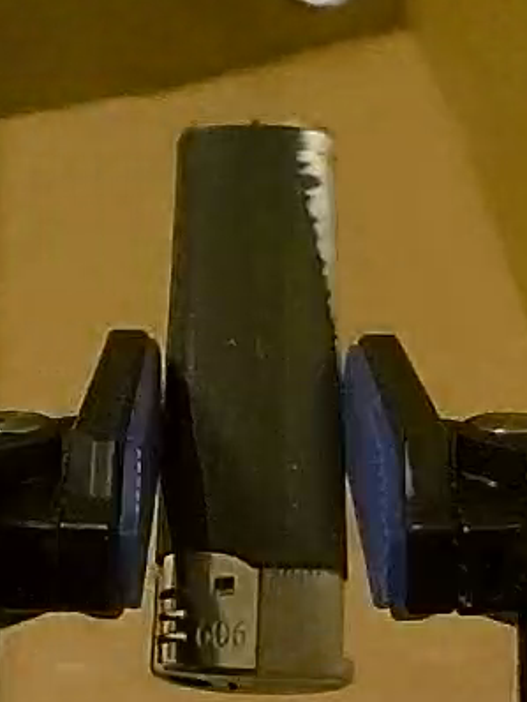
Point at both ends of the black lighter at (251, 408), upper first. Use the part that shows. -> (251, 124) and (251, 690)
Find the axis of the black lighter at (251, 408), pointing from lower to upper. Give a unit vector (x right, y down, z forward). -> [-0.01, -0.81, 0.59]
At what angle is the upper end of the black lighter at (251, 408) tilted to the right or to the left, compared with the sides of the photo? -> 0°.
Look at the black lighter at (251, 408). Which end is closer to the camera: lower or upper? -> Lower.
